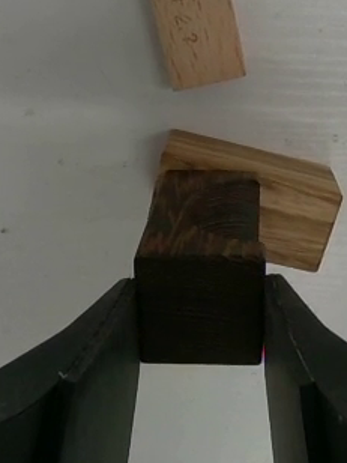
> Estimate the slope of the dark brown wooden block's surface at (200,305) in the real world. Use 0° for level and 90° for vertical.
5°
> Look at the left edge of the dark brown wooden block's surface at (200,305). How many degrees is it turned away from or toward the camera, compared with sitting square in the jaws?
1° toward the camera
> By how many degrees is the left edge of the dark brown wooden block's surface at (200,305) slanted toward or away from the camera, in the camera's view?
1° away from the camera
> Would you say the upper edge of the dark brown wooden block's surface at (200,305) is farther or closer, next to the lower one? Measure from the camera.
closer
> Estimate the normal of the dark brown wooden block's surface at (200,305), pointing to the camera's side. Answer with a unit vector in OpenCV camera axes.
[-0.07, 0.35, -0.94]
